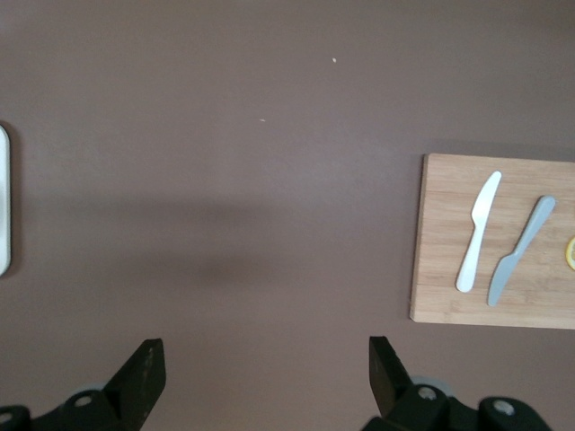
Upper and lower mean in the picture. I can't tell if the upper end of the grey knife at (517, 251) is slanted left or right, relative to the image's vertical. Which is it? right
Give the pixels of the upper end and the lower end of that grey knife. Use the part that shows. (551, 196) and (485, 303)
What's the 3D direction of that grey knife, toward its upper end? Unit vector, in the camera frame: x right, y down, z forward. (0.48, -0.87, -0.09)
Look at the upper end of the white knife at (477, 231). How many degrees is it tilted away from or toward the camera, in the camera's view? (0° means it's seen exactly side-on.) 0°
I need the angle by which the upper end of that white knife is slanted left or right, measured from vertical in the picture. right by 13°
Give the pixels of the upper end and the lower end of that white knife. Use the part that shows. (492, 170) and (463, 292)
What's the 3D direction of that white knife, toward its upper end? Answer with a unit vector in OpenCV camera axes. (0.19, -0.98, -0.07)
